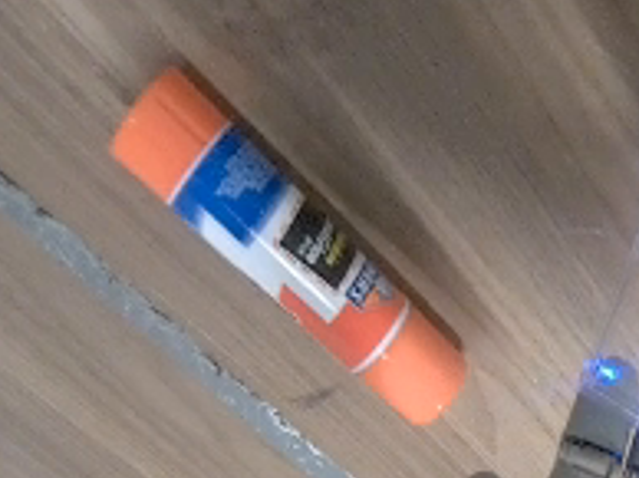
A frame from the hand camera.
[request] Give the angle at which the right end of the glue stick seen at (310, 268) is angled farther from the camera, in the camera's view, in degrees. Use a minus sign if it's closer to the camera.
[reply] 4
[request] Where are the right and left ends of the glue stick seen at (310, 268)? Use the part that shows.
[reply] (451, 400) and (134, 104)
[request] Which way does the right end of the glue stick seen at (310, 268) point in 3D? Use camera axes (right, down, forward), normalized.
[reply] x=0.76, y=0.65, z=0.06
